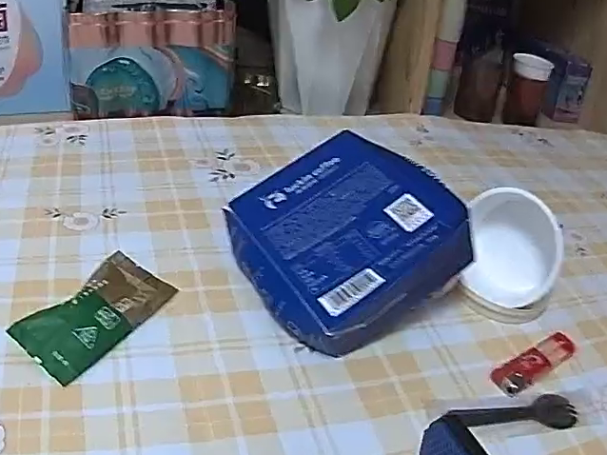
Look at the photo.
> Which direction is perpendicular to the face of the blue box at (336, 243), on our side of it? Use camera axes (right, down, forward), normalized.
(-0.27, -0.67, -0.69)
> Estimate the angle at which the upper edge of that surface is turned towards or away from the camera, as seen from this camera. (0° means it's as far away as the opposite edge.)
42° away
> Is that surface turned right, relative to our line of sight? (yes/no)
no
